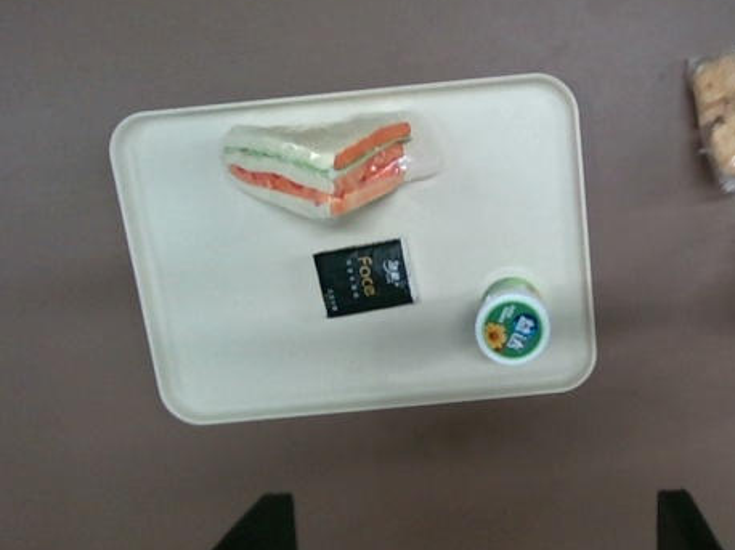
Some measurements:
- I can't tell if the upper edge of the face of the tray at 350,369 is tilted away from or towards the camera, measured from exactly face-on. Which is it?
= towards the camera
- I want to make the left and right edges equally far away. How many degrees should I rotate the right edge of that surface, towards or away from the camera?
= turn it away from the camera by 15 degrees
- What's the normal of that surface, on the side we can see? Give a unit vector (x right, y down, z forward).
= (-0.22, 0.16, -0.96)
